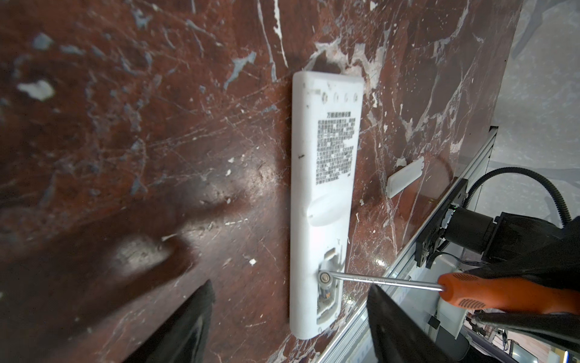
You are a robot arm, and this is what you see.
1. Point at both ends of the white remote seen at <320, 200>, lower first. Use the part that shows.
<308, 340> and <330, 71>
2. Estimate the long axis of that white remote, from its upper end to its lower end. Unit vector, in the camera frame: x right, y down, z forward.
x=-0.04, y=0.94, z=0.33
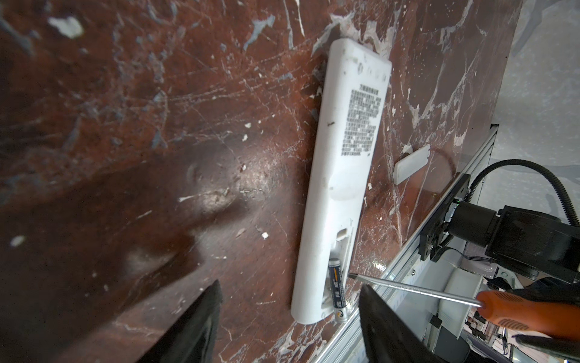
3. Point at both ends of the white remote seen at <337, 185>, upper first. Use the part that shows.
<369, 39> and <306, 325>
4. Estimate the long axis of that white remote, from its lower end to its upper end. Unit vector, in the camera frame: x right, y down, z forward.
x=0.17, y=-0.96, z=-0.21
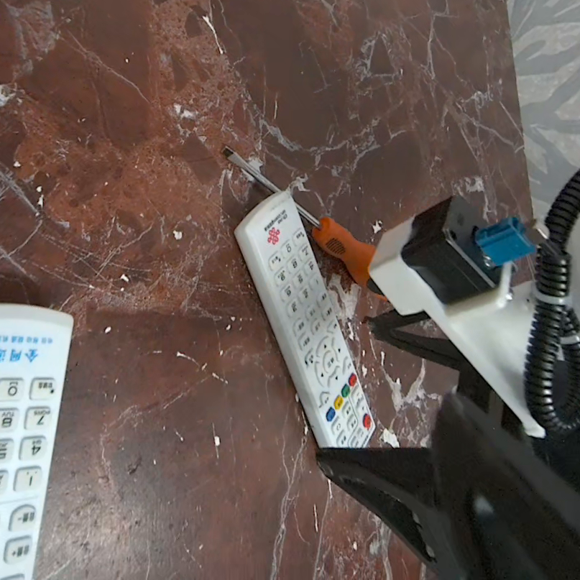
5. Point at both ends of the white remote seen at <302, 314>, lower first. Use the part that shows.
<352, 450> and <259, 200>
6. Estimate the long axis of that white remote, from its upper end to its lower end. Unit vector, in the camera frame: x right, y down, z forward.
x=0.32, y=0.83, z=0.45
